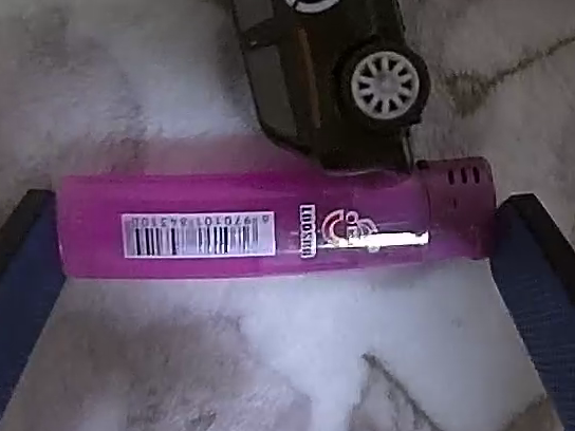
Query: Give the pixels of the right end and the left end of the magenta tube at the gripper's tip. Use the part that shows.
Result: <496, 211> and <56, 225>
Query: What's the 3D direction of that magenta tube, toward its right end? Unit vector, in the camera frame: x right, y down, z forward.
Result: x=1.00, y=-0.03, z=0.09
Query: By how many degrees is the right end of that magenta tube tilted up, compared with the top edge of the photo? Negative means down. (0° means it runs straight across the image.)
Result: 2
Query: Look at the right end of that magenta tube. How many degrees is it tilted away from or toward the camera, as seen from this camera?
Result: Away by 5°
